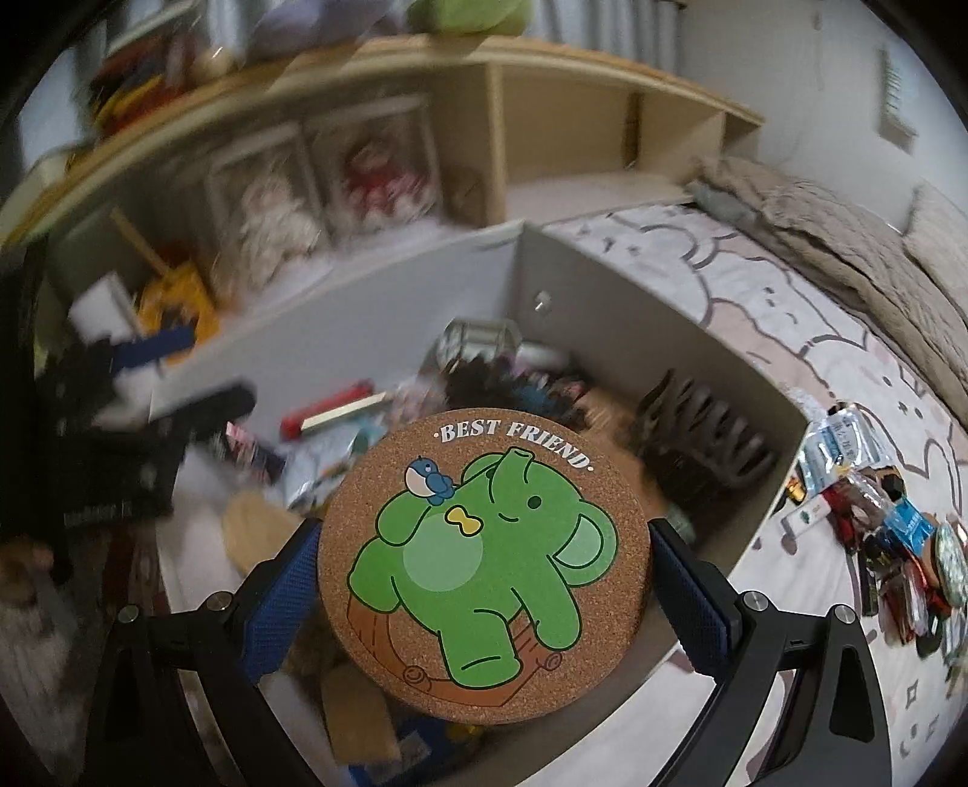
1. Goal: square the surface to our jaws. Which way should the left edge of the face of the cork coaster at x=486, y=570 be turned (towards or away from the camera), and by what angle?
turn it 1 deg towards the camera
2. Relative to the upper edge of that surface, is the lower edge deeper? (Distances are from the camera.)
no
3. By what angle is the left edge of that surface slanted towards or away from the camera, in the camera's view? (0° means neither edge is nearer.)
1 deg away
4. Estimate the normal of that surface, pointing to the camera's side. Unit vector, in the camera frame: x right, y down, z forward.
[-0.02, -0.61, -0.79]
